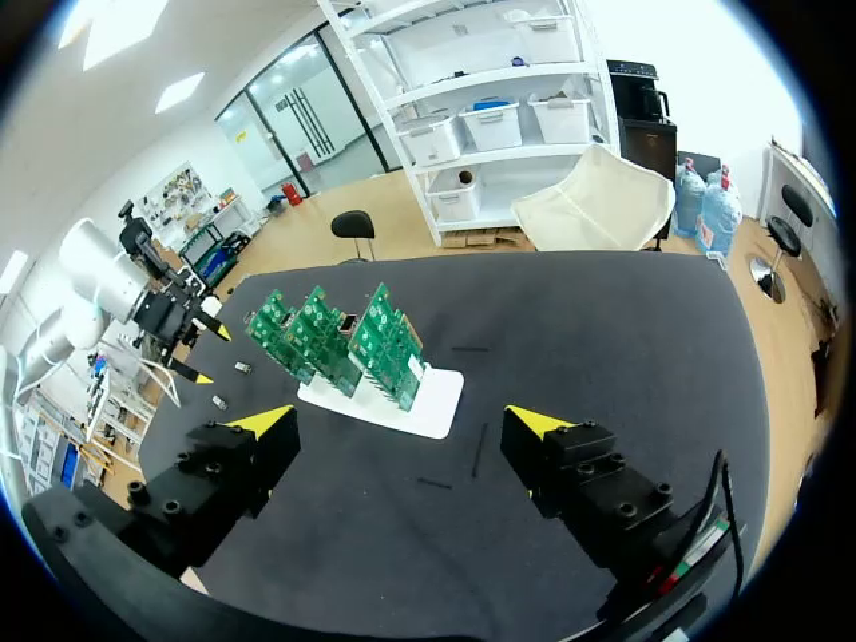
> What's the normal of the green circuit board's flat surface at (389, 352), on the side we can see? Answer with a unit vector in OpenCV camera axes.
(0.90, 0.04, -0.43)
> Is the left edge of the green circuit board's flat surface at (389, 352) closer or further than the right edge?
closer
